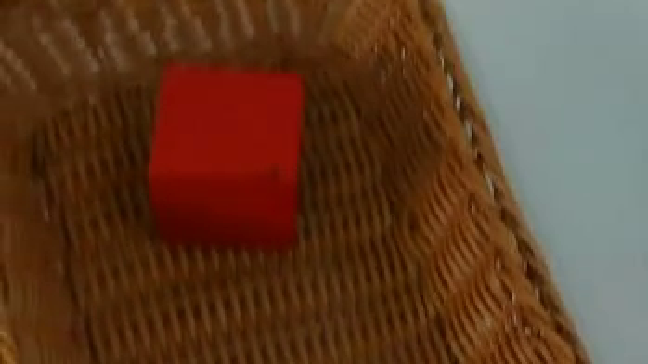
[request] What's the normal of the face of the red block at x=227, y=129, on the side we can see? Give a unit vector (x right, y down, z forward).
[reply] (0.04, -0.52, -0.85)
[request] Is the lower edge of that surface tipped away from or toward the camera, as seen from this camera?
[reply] toward
